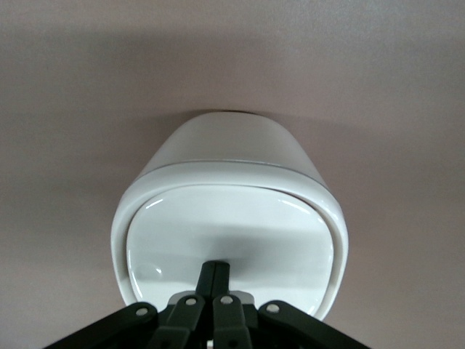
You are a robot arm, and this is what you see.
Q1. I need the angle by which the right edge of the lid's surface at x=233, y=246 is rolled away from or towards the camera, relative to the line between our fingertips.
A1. towards by 1 degree

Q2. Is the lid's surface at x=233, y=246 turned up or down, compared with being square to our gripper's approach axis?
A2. down

